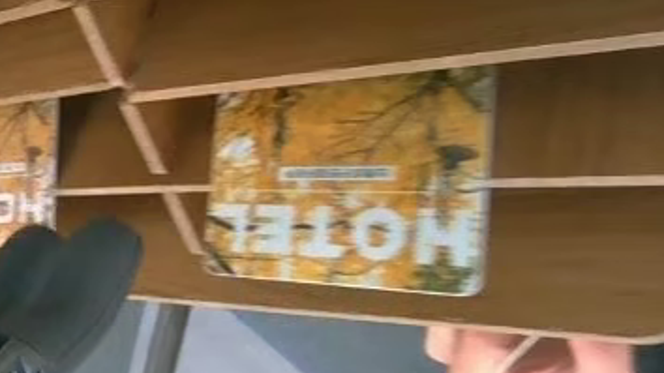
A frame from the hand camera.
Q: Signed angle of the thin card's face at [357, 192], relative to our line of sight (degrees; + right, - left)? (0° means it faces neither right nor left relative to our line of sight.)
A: -20
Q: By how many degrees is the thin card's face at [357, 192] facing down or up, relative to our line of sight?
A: up by 11°
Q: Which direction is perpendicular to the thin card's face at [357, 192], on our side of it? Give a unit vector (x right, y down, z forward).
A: [-0.36, -0.19, -0.92]
